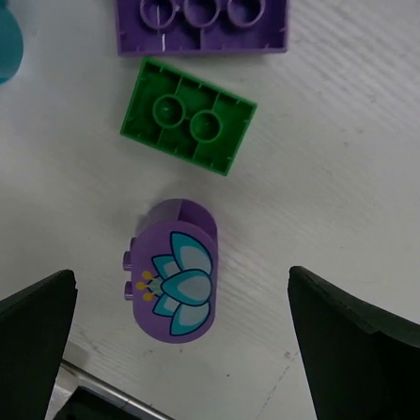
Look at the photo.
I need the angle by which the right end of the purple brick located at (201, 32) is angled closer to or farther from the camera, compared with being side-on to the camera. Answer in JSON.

{"direction": "closer", "degrees": 2}

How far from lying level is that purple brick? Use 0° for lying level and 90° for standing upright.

1°

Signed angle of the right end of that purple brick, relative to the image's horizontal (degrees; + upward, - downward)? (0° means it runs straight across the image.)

0

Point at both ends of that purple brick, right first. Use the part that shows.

(288, 31) and (116, 32)

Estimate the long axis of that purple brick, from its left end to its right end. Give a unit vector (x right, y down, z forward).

[1.00, 0.02, -0.01]

